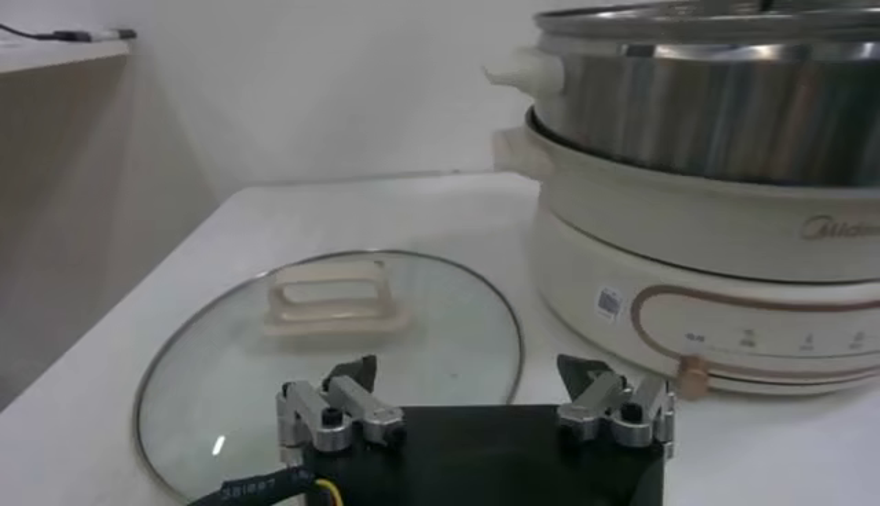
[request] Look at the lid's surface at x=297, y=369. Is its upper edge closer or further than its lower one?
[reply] Further.
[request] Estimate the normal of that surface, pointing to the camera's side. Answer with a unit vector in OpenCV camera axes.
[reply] (-0.06, -0.86, -0.51)
